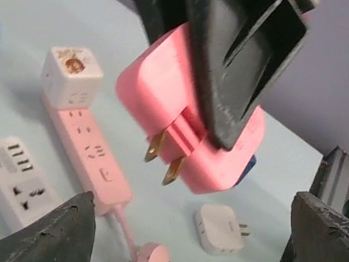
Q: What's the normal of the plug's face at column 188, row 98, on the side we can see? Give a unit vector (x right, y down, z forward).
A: (0.65, -0.24, -0.72)
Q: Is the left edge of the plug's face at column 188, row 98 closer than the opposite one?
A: yep
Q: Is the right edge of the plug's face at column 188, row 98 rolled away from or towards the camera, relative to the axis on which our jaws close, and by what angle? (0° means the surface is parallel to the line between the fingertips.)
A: 43 deg away from the camera
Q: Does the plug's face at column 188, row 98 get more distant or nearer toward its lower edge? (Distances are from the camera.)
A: nearer
